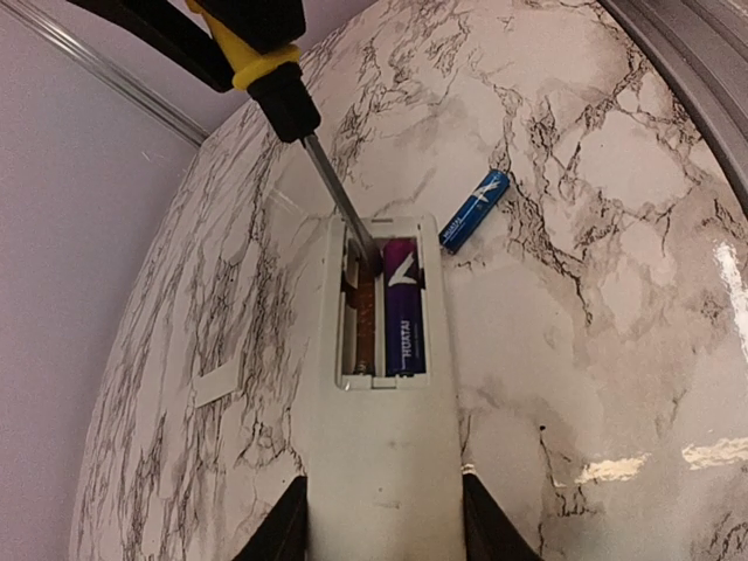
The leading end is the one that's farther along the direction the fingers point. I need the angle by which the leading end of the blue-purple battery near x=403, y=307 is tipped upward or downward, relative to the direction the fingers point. 34° upward
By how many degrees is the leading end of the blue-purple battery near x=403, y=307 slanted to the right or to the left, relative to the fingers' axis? 1° to the right
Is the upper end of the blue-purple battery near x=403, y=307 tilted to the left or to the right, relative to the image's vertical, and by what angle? 1° to the left
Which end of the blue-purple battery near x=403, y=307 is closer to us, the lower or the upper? the lower end
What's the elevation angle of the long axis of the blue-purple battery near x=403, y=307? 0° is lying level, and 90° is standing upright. 1°
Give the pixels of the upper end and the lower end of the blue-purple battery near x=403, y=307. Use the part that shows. x=401, y=239 and x=404, y=375
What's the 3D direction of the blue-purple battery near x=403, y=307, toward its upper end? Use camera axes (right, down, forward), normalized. [0.02, -0.84, 0.54]
